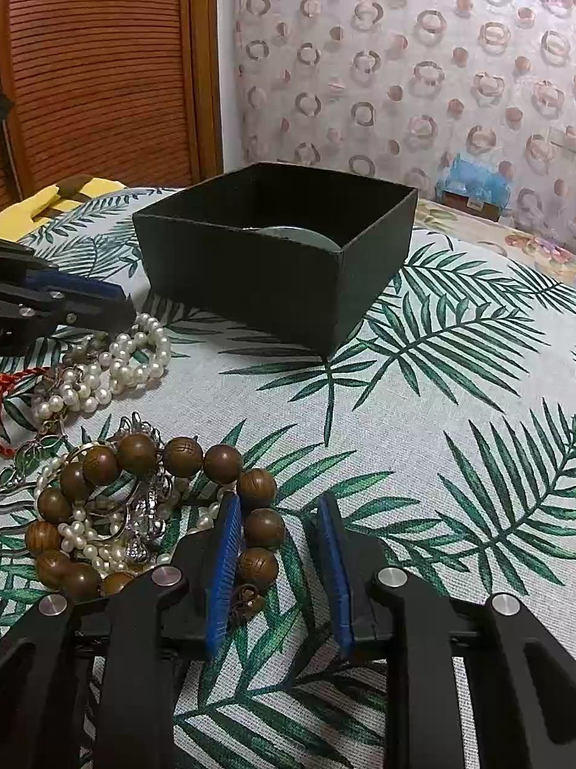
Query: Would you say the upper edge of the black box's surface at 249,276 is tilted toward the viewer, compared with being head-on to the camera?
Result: Yes.
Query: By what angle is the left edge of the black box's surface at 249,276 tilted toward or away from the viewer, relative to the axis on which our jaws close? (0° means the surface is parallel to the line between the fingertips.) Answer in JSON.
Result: {"direction": "away", "degrees": 32}
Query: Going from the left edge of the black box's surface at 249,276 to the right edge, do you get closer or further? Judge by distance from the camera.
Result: Closer.
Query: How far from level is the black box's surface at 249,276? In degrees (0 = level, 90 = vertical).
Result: 90°.
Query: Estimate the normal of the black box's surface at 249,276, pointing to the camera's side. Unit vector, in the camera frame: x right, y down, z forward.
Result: x=-0.51, y=0.63, z=-0.58
